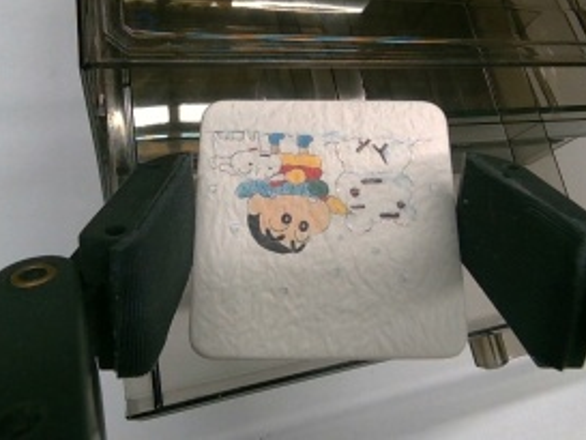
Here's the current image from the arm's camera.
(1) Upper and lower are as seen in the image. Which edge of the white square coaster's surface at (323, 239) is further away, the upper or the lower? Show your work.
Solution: Normal (right, down, forward): [0.03, -0.19, -0.98]
Result: The upper edge.
